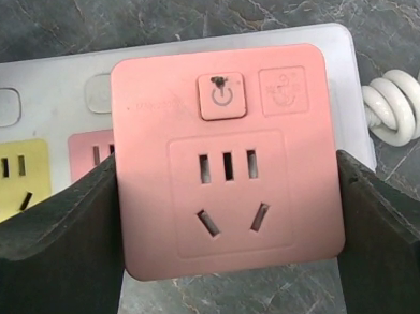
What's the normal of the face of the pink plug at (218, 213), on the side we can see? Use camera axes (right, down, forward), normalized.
(0.01, -0.03, -1.00)
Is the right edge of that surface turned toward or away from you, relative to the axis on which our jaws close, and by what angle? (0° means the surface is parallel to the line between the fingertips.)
away from me by 4°
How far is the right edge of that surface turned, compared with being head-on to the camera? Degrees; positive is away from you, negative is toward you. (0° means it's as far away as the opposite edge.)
2
